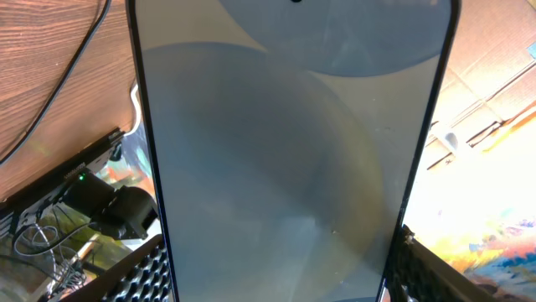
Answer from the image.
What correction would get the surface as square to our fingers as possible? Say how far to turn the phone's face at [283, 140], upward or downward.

Turn it 5 degrees down.

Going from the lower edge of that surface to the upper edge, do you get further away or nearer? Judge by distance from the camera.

Nearer.

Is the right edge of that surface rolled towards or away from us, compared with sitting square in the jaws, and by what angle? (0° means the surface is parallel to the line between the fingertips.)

2 degrees towards.

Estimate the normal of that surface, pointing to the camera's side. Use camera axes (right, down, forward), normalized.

(-0.03, 0.36, -0.93)

